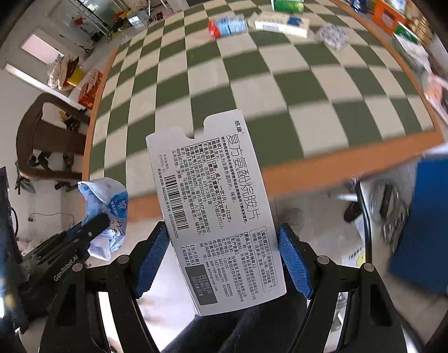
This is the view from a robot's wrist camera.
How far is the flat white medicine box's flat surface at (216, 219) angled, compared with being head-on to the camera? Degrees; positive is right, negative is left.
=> 0
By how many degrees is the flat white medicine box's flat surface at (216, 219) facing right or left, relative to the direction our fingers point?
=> right by 2 deg
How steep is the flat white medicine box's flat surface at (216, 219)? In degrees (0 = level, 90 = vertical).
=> 18 deg
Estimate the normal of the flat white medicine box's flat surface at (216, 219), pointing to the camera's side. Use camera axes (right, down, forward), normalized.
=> x=0.04, y=-0.09, z=-1.00
